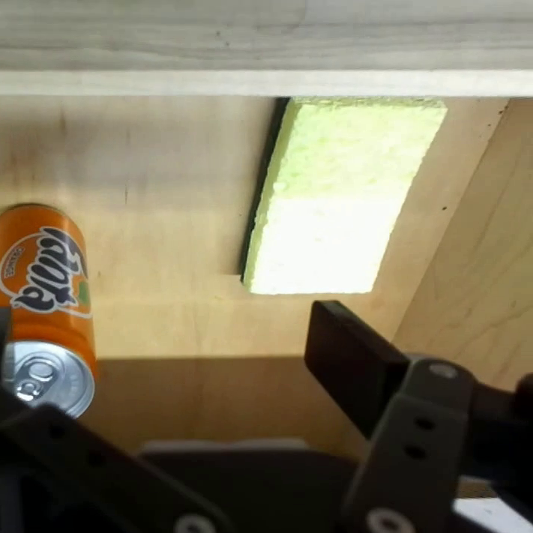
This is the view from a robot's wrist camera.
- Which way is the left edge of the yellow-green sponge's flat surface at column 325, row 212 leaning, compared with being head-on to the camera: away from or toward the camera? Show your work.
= Normal (right, down, forward): (0.30, 0.56, -0.77)
Result: toward the camera
